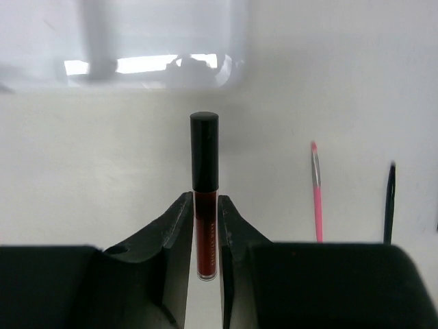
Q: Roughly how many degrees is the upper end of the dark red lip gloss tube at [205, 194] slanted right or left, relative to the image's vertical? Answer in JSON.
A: {"direction": "left", "degrees": 1}
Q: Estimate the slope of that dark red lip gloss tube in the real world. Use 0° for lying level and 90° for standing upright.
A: 7 degrees
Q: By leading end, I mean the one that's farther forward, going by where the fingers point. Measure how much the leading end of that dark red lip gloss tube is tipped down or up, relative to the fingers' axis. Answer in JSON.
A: {"direction": "up", "degrees": 66}
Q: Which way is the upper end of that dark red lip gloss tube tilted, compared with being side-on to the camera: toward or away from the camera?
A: toward
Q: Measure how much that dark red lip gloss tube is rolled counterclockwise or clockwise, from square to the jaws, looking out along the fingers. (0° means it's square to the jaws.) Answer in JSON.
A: {"direction": "none", "degrees": 0}
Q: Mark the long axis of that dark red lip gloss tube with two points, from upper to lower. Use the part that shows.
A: [204, 112] and [206, 280]
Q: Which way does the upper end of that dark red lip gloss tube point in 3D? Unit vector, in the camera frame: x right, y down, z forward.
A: (0.01, -0.90, -0.43)
